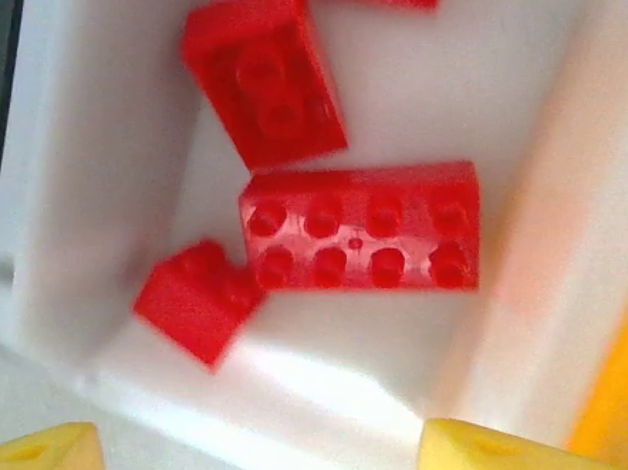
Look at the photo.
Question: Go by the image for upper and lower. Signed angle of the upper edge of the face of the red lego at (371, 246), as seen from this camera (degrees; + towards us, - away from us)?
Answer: 11

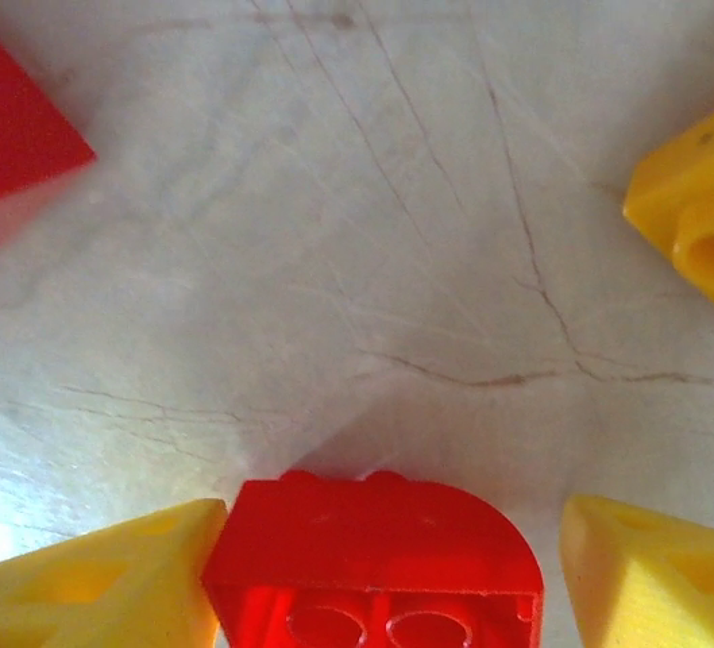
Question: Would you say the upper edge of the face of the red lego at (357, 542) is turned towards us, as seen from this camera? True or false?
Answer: False.

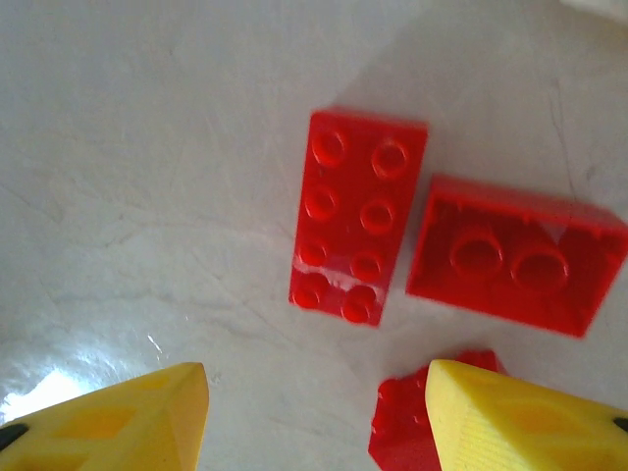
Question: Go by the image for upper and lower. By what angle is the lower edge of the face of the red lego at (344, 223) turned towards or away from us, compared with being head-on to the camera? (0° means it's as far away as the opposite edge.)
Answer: 20° away from us.

